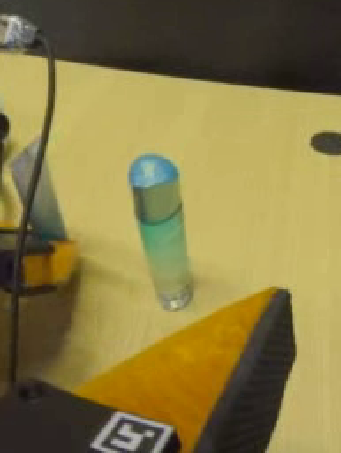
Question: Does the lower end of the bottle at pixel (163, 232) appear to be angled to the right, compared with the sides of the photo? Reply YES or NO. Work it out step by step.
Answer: Ends: lower (178, 309); upper (152, 155)
Result: YES

